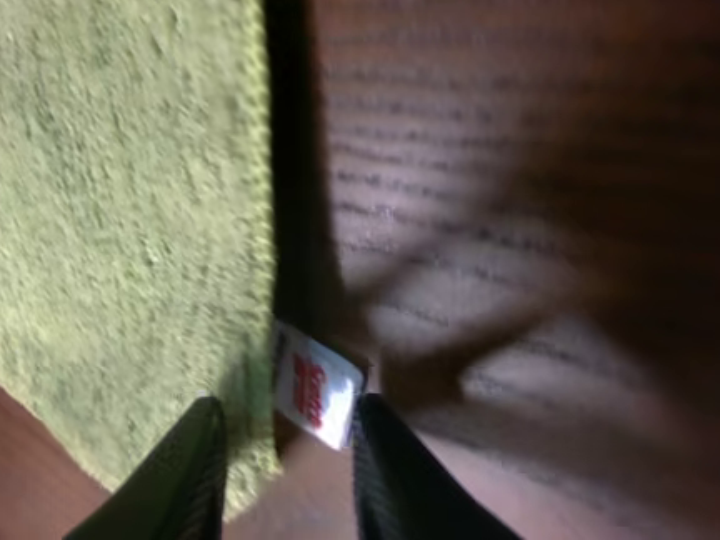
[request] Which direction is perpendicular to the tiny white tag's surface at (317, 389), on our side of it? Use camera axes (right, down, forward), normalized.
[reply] x=-0.35, y=0.45, z=-0.82
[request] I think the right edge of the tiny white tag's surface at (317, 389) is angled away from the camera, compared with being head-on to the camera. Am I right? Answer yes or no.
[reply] No.
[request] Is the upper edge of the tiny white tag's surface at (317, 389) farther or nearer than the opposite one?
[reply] Nearer.
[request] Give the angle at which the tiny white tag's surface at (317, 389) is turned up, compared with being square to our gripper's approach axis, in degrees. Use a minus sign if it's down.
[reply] -3
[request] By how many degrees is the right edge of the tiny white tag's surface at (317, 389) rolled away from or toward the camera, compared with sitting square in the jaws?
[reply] Toward by 27°.
